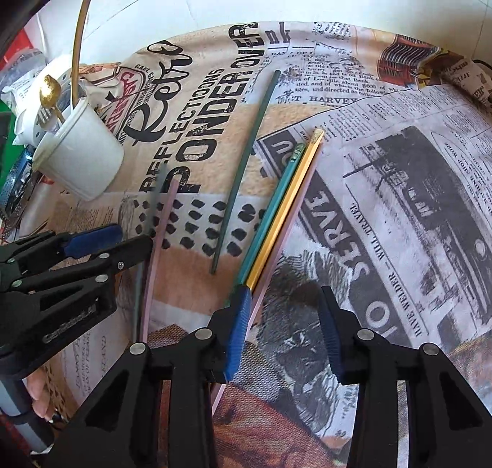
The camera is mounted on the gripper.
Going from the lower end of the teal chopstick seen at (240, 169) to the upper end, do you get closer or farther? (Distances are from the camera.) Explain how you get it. Ends: upper (278, 69); lower (212, 274)
Axis, lower to upper (right, down, forward): x=0.22, y=-0.93, z=0.31
Result: Farther
